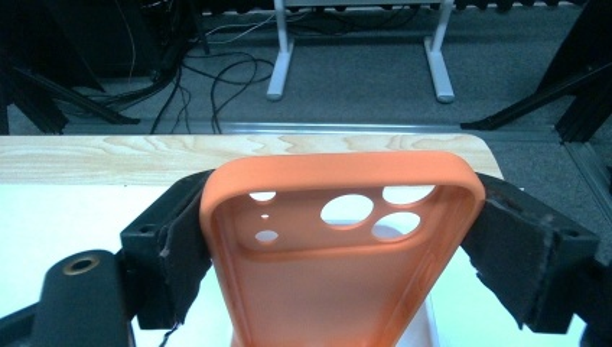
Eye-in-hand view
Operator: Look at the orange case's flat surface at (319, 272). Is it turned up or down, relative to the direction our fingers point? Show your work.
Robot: Normal (right, down, forward): x=0.07, y=0.61, z=-0.79
Fingers: x=-0.01, y=-0.31, z=0.95
Result: Down.
